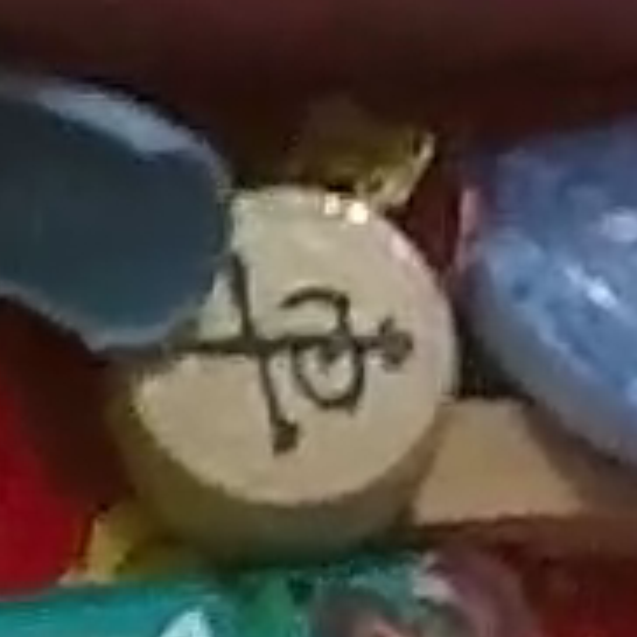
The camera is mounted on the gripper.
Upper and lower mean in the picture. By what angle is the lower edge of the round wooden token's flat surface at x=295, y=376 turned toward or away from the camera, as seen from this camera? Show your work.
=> Normal (right, down, forward): x=0.15, y=-0.42, z=-0.89
Result: Toward the camera by 24 degrees.
